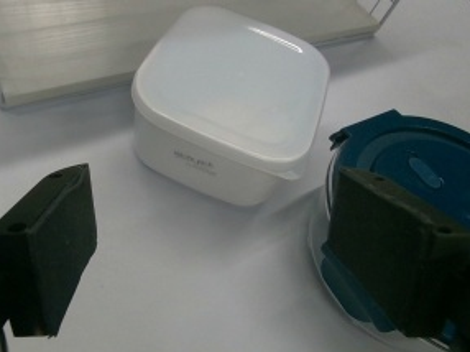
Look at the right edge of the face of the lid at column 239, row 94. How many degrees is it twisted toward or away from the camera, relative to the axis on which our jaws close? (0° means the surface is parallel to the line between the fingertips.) away from the camera by 11°
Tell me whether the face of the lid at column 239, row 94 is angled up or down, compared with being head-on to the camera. up
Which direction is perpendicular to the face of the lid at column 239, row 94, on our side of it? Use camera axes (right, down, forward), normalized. (0.29, -0.55, -0.78)
